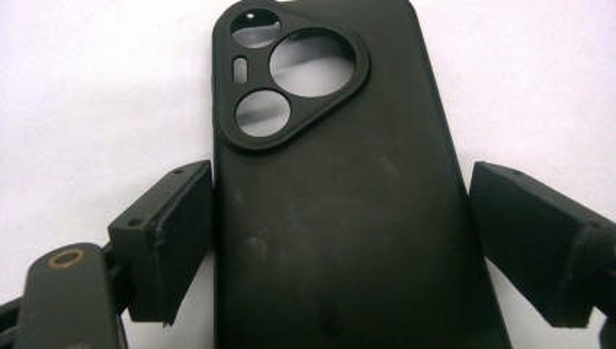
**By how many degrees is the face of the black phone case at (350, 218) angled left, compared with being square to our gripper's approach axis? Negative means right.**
1

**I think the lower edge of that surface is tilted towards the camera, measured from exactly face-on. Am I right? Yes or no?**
Yes

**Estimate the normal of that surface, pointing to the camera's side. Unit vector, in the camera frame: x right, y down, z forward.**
(-0.01, -0.28, -0.96)

